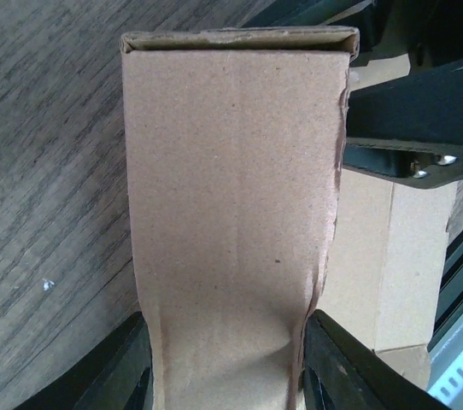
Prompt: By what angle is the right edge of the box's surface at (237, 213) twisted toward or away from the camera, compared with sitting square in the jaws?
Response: 2° away

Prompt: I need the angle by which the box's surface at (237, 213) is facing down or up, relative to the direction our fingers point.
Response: 12° up

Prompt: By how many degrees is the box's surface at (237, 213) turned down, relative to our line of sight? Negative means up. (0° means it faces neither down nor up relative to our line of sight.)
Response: 14

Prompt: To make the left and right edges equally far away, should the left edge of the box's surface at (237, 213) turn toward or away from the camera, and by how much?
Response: turn it 4° away from the camera

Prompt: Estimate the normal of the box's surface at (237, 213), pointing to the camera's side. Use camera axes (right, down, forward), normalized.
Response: x=0.05, y=0.22, z=-0.98

